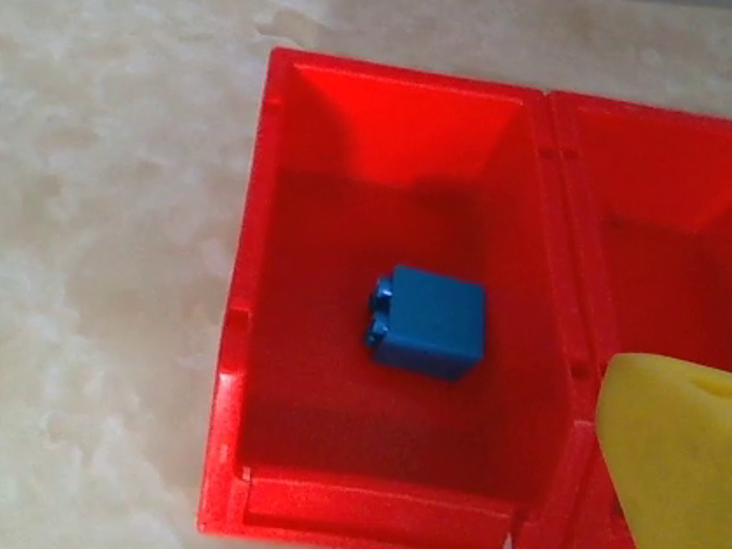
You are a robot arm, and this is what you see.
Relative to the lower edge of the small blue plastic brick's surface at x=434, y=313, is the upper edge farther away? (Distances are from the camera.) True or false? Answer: True
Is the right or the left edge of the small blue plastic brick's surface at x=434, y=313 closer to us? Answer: Left
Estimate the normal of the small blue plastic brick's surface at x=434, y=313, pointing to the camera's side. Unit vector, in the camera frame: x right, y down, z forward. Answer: [0.19, -0.37, -0.91]
